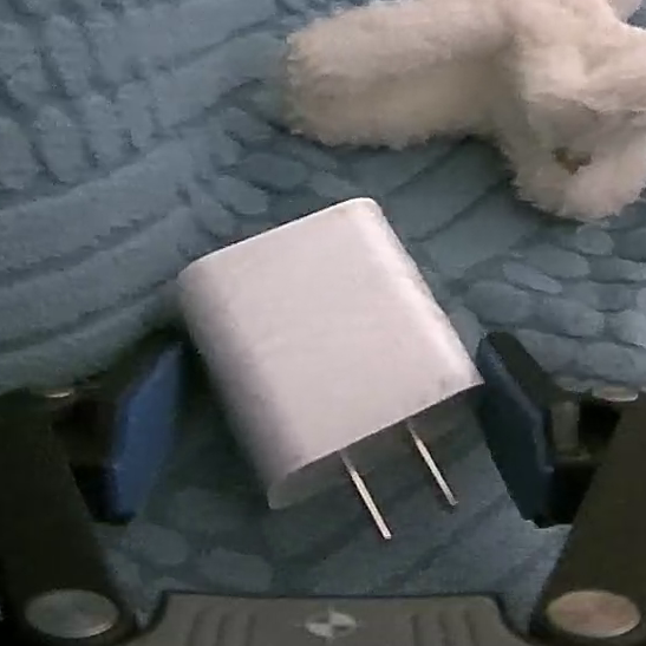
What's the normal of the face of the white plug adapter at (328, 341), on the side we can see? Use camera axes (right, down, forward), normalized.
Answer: [0.05, -0.35, -0.94]
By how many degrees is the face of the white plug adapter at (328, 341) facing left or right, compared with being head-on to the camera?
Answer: Right by 3°
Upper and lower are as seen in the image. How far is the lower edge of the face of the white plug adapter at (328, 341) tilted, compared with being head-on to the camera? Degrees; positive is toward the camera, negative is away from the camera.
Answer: 19
